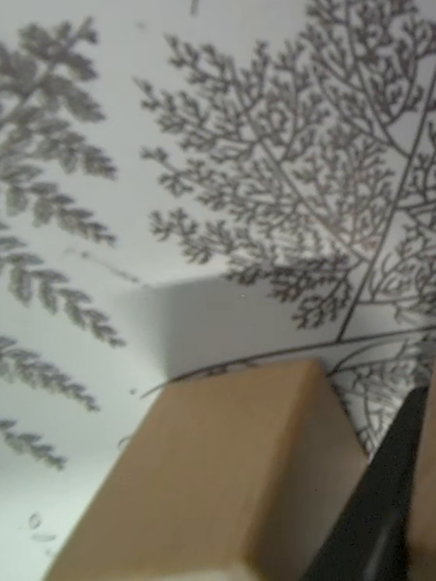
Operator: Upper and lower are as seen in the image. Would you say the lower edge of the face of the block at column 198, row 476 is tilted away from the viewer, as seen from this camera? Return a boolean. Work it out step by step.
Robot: Normal (right, down, forward): [-0.43, -0.75, -0.50]
Result: False
